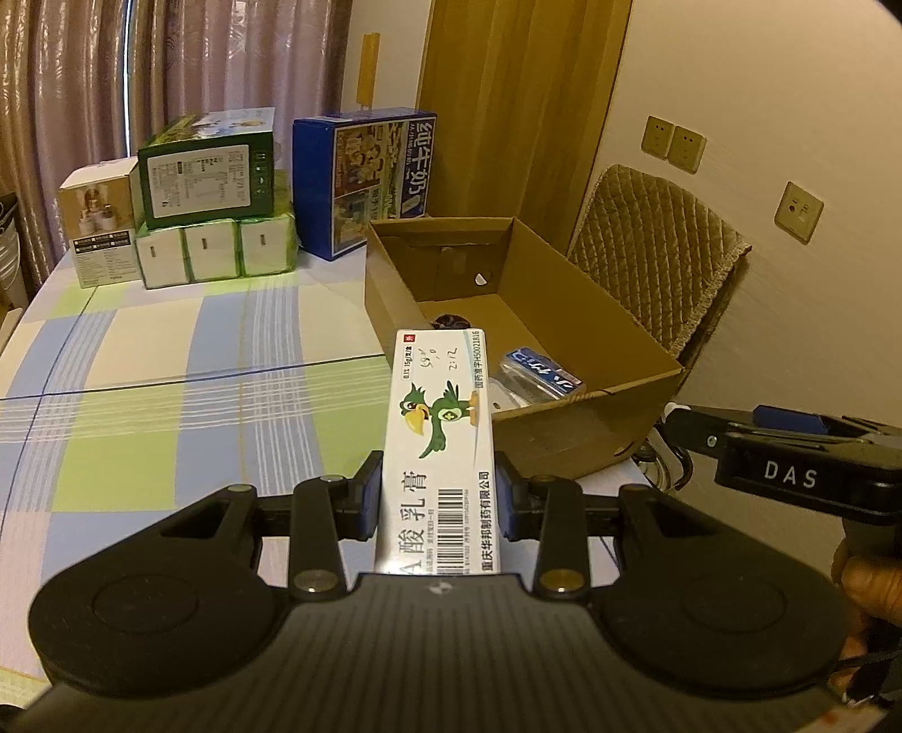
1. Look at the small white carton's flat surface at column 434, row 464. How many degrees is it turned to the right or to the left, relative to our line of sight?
0°
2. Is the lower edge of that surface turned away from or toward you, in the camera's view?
toward
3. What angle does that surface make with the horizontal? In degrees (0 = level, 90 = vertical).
11°
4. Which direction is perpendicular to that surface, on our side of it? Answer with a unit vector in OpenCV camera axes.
(0.02, -0.66, -0.75)
